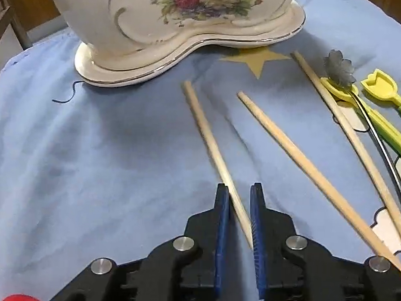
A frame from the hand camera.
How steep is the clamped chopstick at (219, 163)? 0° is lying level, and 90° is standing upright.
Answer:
1 degree.
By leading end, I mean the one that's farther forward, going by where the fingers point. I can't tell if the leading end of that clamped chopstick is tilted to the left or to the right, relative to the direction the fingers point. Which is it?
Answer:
Left.
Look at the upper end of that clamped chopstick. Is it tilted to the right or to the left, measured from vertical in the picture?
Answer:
Left.
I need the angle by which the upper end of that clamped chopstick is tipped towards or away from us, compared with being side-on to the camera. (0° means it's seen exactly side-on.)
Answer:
34 degrees away.
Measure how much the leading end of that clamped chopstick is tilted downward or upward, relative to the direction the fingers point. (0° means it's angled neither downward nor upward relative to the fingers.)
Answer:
36 degrees up.
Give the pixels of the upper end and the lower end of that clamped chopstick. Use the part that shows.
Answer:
(185, 81) and (256, 244)
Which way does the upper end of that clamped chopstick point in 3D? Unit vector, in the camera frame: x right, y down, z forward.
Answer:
x=-0.30, y=-0.77, z=0.56
